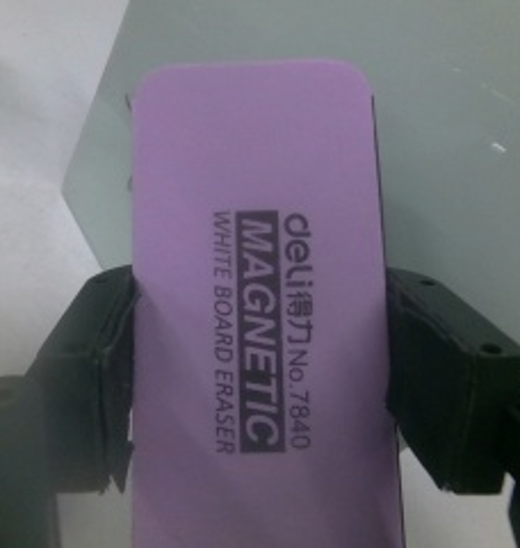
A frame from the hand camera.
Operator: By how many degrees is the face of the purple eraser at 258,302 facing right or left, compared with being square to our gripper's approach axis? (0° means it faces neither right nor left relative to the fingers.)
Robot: 5 deg left
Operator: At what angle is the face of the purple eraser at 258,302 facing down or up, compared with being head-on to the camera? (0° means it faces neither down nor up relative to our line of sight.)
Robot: 5 deg up
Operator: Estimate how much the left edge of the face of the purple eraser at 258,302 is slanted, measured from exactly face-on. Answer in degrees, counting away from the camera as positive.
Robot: -1
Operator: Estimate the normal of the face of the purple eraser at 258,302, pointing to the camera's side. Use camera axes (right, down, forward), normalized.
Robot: x=0.02, y=-0.14, z=-0.99
